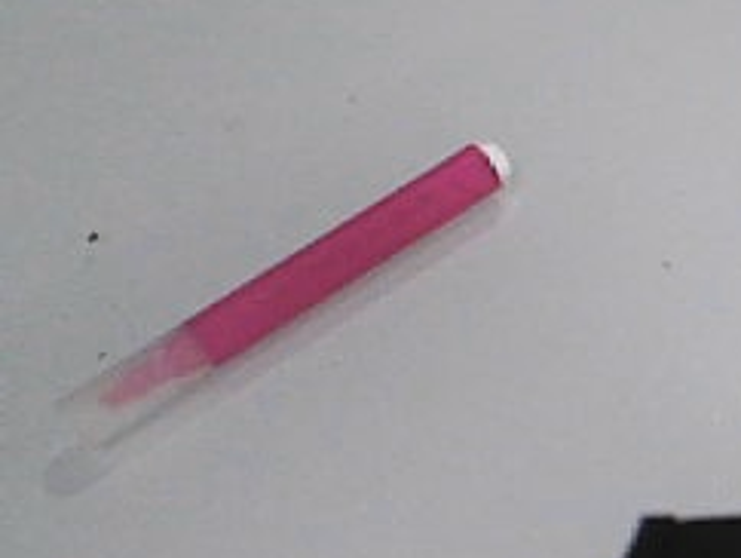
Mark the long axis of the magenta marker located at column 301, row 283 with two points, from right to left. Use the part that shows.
column 504, row 155 and column 74, row 428
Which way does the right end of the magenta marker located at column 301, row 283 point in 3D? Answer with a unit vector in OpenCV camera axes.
[0.81, -0.56, 0.17]
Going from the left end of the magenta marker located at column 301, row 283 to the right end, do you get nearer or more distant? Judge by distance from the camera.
More distant.
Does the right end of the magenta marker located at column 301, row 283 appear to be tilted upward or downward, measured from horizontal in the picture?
Up.
